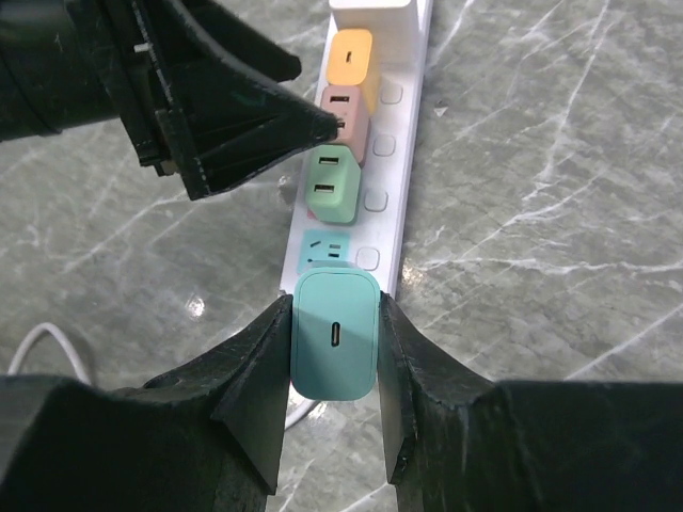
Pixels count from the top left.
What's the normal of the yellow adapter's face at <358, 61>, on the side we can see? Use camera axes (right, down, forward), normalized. [-0.24, -0.22, -0.95]
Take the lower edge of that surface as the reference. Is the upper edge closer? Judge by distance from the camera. nope
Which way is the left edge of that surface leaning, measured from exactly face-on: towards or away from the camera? away
